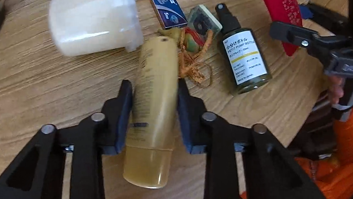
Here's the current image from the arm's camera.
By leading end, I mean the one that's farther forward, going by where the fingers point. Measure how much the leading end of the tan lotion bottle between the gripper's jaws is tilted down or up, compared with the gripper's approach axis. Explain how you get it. Ends: upper (163, 36); lower (143, 187)
Axis, lower to upper (right, down, forward): [0.08, -0.97, 0.22]
Fingers: [-0.13, -0.57, 0.81]
Result: up by 43 degrees
